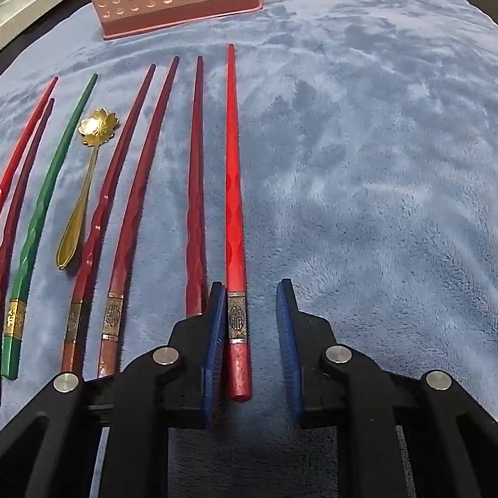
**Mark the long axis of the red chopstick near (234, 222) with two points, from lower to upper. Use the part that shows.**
(241, 401) and (231, 44)

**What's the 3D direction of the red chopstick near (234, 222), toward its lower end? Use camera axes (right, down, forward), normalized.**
[0.05, 0.87, -0.49]

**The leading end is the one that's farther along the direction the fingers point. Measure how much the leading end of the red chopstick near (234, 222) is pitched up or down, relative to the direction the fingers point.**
39° up

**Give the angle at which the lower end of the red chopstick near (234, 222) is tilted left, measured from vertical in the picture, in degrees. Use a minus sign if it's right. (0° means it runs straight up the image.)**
-2

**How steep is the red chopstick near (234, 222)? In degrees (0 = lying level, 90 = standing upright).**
0°

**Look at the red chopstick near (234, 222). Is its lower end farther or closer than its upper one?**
Closer

